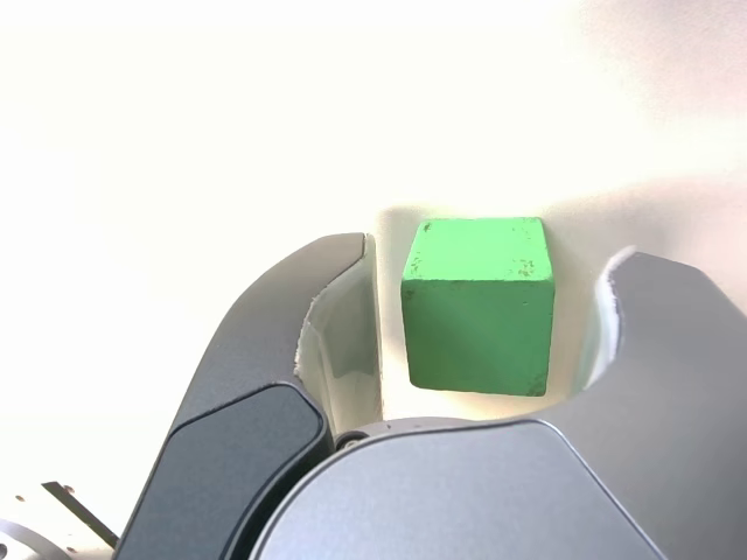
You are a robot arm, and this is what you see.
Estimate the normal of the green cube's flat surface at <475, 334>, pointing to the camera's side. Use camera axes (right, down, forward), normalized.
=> x=-0.21, y=0.39, z=-0.90
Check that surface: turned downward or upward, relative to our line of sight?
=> downward
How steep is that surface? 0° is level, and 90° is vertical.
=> 7°
